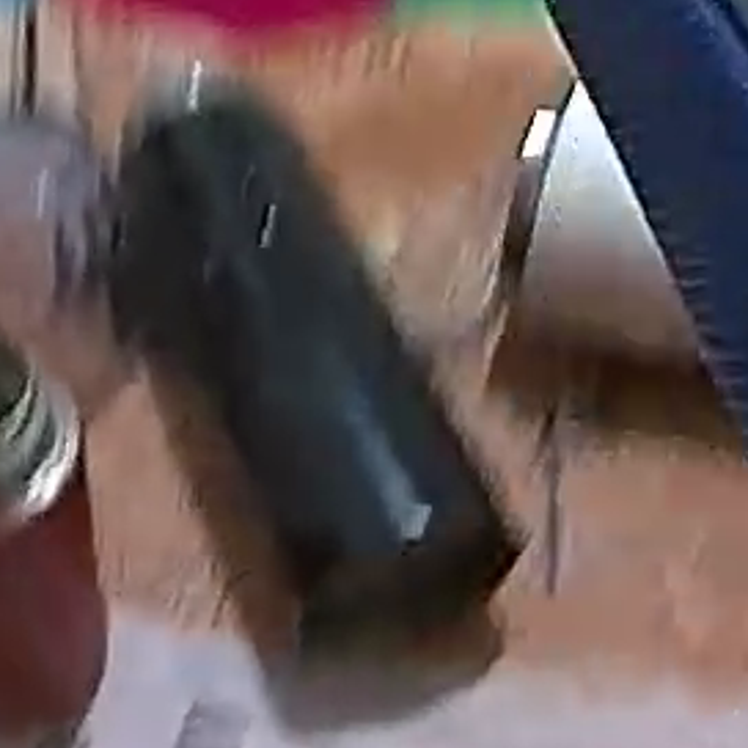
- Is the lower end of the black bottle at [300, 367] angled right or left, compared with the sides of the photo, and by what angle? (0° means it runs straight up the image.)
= 26° right
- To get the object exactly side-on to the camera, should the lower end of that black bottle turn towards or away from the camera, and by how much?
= turn it 39° away from the camera
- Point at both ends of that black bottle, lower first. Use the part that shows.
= [434, 634] and [167, 95]
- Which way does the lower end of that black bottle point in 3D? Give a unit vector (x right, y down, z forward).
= x=0.38, y=0.72, z=-0.59
